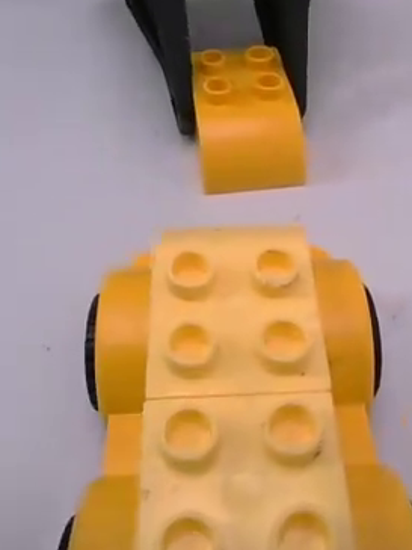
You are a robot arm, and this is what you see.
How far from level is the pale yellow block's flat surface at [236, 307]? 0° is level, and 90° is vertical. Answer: 3 deg.
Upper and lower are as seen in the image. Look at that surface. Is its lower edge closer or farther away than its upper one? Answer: Closer.
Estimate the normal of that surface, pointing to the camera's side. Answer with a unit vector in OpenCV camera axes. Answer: [-0.04, -0.56, -0.83]
